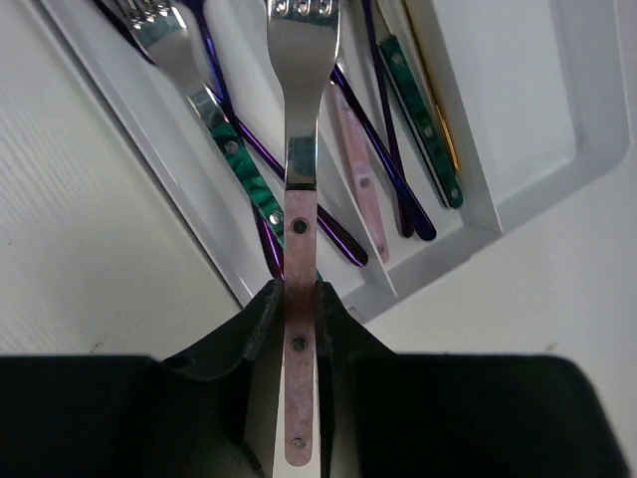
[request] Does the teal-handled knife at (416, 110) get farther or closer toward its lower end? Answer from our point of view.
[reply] farther
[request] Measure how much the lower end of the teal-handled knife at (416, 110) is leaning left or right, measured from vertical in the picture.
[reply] right by 24°
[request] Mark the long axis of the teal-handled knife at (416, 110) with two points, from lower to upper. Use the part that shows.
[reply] (458, 207) and (369, 4)
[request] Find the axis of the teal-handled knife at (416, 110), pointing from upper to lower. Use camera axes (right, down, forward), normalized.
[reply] x=0.50, y=0.76, z=0.42
